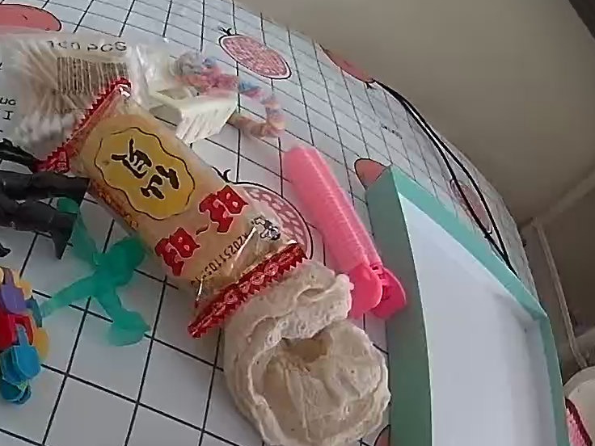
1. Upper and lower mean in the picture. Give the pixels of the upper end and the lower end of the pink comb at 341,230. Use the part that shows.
288,147 and 385,319
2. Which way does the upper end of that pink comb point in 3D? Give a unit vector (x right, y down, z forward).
x=-0.42, y=-0.77, z=0.48
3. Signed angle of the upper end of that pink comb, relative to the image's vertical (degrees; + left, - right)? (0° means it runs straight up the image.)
29
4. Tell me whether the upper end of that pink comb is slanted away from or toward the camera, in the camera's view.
away
